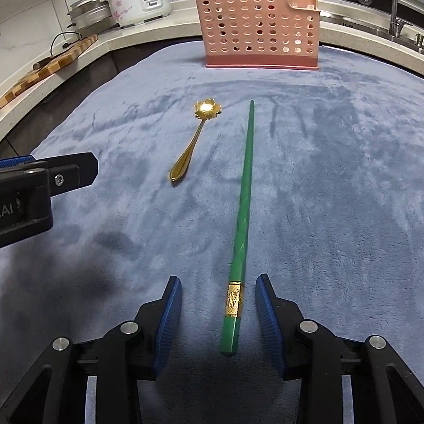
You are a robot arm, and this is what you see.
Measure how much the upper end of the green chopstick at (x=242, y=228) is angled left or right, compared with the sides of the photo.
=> Right by 6 degrees
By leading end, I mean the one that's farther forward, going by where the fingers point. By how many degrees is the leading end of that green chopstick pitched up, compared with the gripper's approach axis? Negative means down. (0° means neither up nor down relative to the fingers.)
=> 42
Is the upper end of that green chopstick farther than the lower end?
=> Yes
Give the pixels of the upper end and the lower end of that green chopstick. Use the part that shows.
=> (x=252, y=100) and (x=227, y=355)
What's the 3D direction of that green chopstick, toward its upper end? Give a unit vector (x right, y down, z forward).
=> [0.15, -0.80, 0.58]
